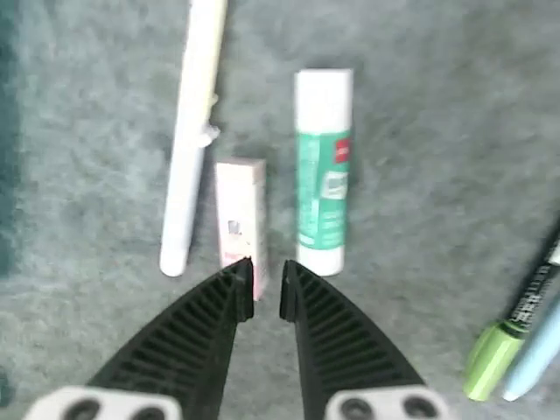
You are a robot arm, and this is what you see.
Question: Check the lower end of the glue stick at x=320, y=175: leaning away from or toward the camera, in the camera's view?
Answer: away

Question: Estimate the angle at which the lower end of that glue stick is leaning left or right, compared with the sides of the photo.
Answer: 1° left

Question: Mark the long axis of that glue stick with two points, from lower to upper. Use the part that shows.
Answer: x=318, y=275 and x=323, y=69

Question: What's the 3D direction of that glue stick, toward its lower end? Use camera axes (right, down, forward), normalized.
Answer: [0.01, 0.95, 0.32]

